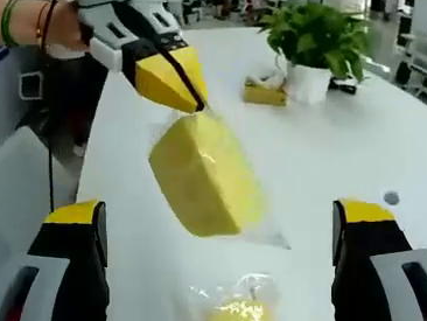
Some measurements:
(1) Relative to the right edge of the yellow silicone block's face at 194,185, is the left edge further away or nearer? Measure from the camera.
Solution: Further away
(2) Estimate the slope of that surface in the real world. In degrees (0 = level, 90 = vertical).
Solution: 78°
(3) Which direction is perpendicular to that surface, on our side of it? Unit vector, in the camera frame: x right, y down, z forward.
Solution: x=-0.67, y=0.32, z=-0.67
